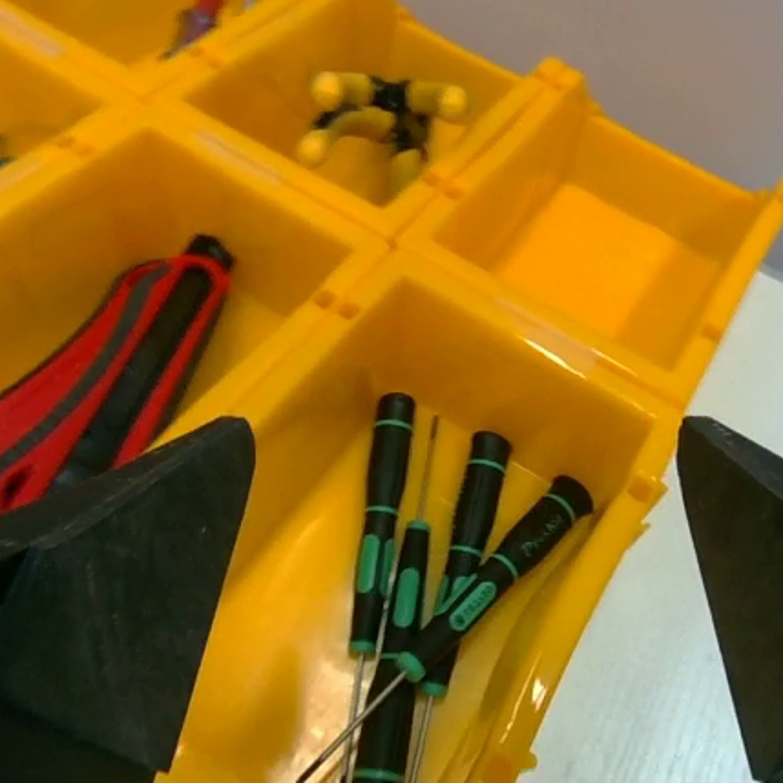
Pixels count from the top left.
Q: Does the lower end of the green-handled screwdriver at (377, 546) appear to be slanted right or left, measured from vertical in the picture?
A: left
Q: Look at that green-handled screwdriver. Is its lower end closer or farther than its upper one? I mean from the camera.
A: closer
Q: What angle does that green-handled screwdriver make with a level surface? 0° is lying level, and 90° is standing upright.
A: 3 degrees
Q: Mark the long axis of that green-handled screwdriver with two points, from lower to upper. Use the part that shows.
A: (353, 718) and (399, 393)
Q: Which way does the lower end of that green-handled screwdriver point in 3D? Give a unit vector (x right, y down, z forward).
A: (-0.13, 0.88, -0.45)
